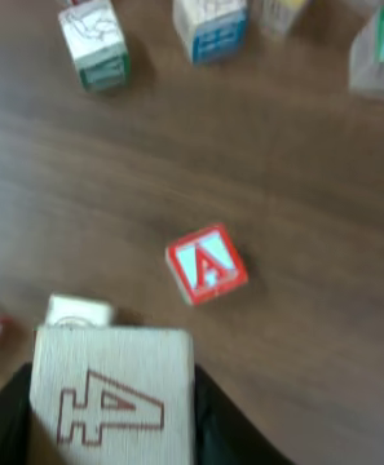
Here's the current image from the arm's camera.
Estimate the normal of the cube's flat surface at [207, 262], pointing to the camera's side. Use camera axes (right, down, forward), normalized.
x=0.05, y=-0.14, z=-0.99
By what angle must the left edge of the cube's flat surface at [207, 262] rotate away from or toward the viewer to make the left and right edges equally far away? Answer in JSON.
{"turn": "away", "degrees": 5}
